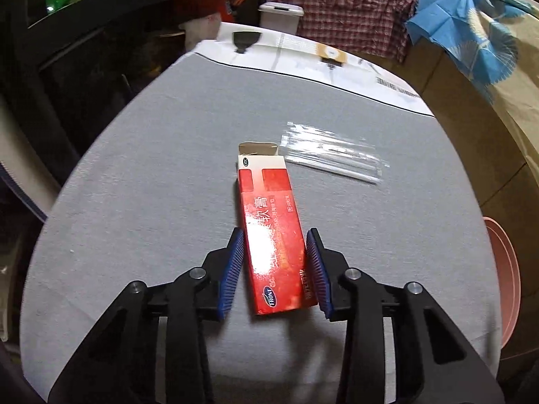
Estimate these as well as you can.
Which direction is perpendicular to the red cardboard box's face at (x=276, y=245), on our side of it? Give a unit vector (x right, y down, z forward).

x=0.14, y=-0.46, z=-0.88

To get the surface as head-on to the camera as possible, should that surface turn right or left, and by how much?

Turn it 10° left

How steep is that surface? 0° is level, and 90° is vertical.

2°

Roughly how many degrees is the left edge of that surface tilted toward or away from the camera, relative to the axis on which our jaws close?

9° toward

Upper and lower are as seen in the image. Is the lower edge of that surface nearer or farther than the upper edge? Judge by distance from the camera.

Nearer

